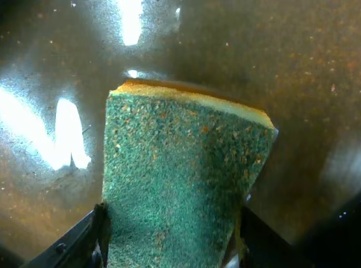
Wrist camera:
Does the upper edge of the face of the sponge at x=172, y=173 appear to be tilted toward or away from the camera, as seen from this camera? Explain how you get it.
Normal (right, down, forward): x=-0.07, y=0.33, z=-0.94
Result: toward

